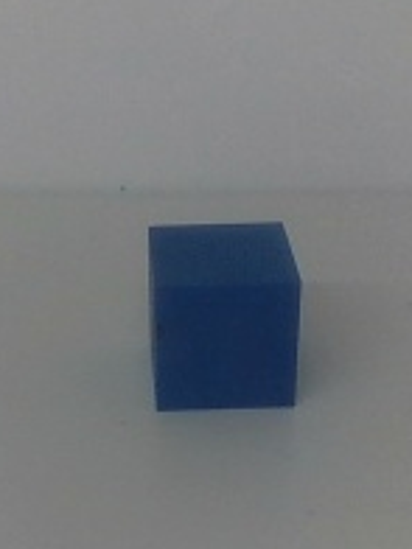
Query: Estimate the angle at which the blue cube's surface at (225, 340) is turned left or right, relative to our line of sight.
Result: 3° right
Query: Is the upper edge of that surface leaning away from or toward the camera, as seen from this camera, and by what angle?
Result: 38° toward
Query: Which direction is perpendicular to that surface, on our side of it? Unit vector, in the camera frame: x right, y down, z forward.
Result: (0.03, 0.57, -0.82)
